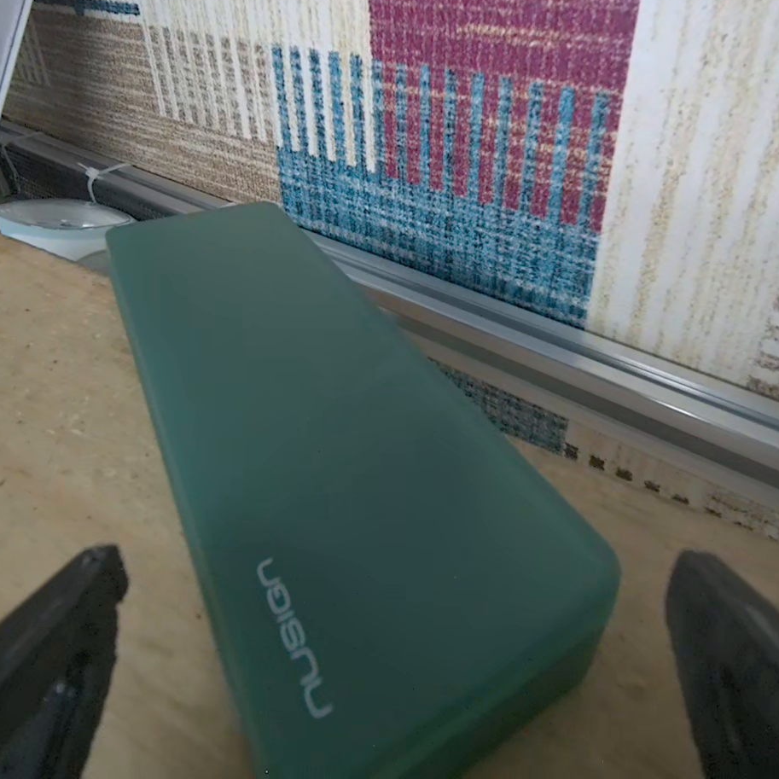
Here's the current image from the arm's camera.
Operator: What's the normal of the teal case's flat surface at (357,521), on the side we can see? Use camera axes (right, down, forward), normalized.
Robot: [0.01, -0.77, -0.64]
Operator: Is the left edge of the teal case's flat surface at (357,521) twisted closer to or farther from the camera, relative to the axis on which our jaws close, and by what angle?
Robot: Closer to the camera by 1°.
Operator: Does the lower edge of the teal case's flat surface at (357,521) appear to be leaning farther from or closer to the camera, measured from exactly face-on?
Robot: Closer to the camera.
